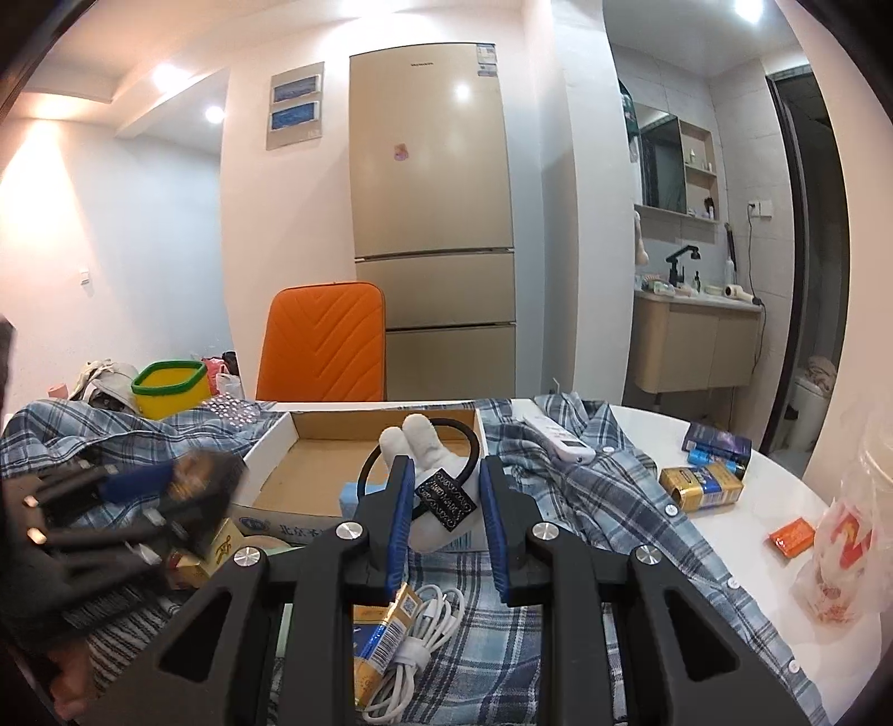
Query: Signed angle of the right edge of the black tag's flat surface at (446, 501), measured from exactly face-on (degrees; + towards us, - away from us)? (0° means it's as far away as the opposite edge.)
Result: -6
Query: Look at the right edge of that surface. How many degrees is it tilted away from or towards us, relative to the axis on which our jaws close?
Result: 6° away
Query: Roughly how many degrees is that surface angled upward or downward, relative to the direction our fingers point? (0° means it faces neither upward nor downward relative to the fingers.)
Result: 37° up
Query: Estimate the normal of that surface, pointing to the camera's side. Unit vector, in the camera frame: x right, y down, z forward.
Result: x=0.11, y=-0.41, z=-0.90
